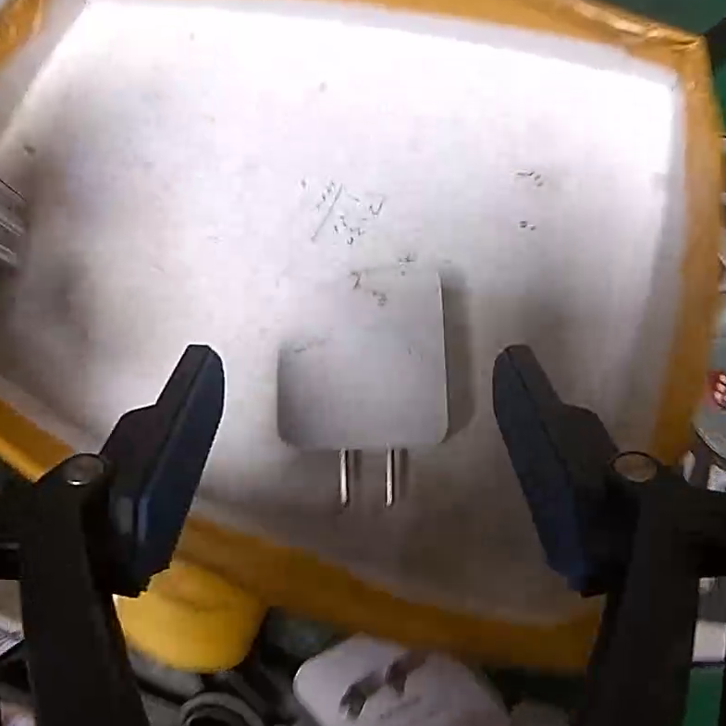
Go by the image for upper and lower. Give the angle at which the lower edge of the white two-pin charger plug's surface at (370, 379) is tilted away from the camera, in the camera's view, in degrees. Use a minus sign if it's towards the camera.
-4
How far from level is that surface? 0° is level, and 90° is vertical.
8°
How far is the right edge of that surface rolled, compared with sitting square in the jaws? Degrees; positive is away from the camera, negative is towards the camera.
-6
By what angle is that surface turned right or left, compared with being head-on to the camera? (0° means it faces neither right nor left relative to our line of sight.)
5° left
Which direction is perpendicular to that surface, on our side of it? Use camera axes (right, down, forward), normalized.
[-0.10, -0.10, -0.99]
